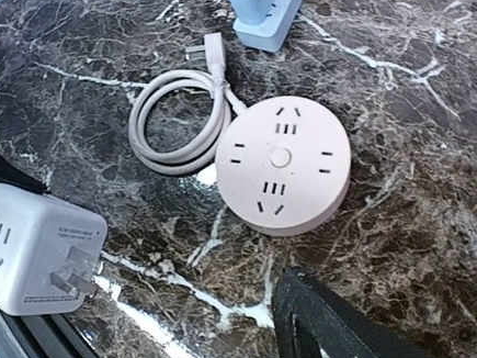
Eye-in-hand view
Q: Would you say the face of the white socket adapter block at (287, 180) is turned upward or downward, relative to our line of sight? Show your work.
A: Normal (right, down, forward): x=-0.25, y=-0.32, z=-0.91
Result: up
